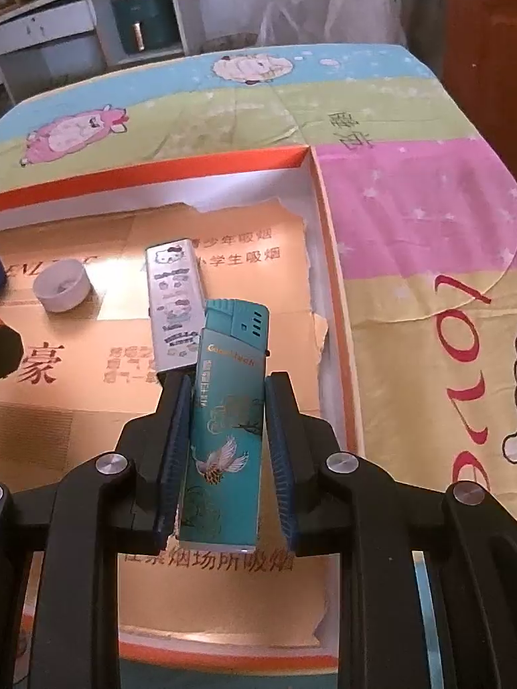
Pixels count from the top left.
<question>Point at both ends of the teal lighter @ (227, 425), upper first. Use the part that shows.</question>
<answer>(234, 299) and (219, 549)</answer>
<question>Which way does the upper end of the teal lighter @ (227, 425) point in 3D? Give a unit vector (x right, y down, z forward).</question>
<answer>(0.02, -0.88, 0.47)</answer>
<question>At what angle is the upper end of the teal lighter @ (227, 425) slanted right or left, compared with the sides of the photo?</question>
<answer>right by 3 degrees</answer>
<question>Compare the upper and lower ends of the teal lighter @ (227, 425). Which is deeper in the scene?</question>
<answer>upper</answer>
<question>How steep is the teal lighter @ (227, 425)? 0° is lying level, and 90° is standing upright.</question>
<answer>5 degrees</answer>
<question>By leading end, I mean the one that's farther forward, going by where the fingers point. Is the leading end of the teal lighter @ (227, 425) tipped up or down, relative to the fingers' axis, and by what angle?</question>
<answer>up by 38 degrees</answer>
